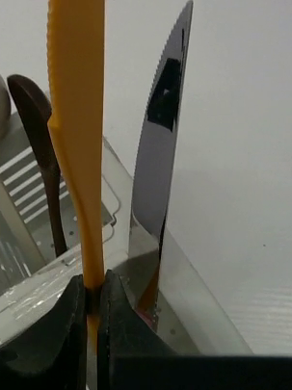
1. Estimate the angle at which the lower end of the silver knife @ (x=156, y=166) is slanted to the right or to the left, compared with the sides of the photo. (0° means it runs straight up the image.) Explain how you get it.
Ends: lower (x=135, y=310); upper (x=180, y=0)
Result: 8° left
